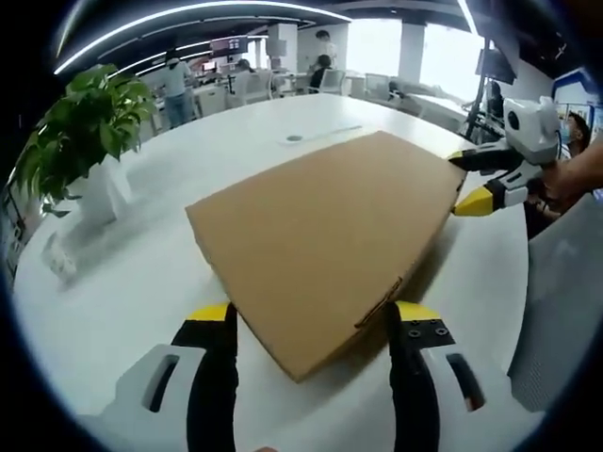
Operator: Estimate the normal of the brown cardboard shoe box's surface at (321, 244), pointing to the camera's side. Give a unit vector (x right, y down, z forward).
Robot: [-0.02, -0.69, -0.73]
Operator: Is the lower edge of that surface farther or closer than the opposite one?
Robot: closer
